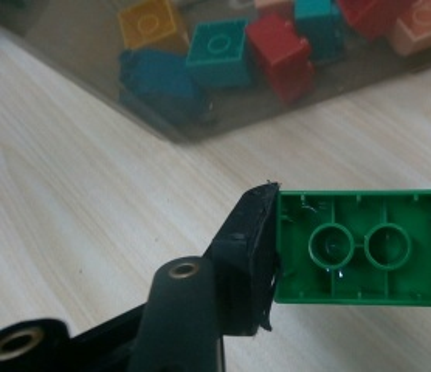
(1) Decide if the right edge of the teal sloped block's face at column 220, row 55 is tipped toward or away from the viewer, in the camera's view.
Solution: away from the viewer
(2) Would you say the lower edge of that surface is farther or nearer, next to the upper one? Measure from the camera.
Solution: farther
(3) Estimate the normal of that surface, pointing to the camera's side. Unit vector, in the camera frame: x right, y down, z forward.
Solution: [0.21, 0.91, -0.37]
